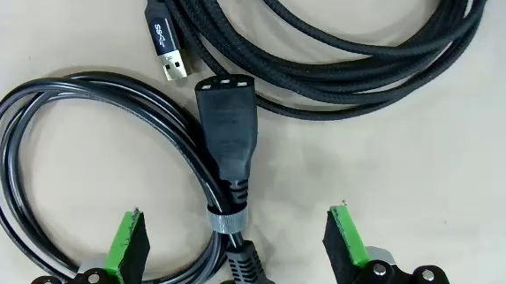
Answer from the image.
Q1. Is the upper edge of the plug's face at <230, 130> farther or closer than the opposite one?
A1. Closer

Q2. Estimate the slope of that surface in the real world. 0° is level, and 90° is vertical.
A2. 5°

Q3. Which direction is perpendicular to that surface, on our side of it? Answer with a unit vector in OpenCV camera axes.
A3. [0.00, 0.47, -0.88]

